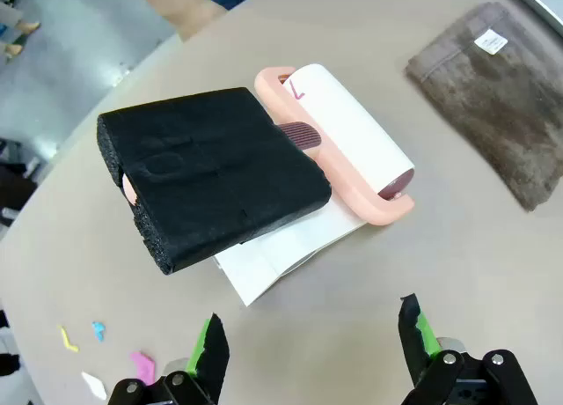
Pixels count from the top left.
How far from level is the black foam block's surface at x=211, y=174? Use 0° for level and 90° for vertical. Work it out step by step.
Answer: Normal (right, down, forward): (0.36, -0.54, -0.76)
Up: (-0.18, -0.19, -0.96)
Result: 39 degrees
